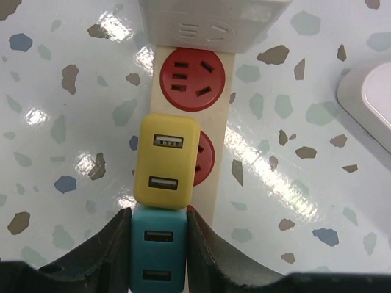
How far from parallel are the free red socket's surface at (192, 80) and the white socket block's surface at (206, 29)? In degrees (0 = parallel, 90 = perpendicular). 89 degrees.
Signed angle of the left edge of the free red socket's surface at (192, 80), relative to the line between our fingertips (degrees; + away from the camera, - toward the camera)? 1
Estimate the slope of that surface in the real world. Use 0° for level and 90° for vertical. 2 degrees.
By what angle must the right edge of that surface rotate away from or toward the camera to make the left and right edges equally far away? Turn it toward the camera by 5 degrees.
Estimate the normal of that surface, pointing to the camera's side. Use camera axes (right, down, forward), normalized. [0.09, 0.00, -1.00]
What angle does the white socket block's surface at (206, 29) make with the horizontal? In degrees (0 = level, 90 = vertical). 87 degrees.
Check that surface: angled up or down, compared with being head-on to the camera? Down.
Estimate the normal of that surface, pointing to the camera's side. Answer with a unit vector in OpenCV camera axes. [-0.11, 0.99, -0.03]
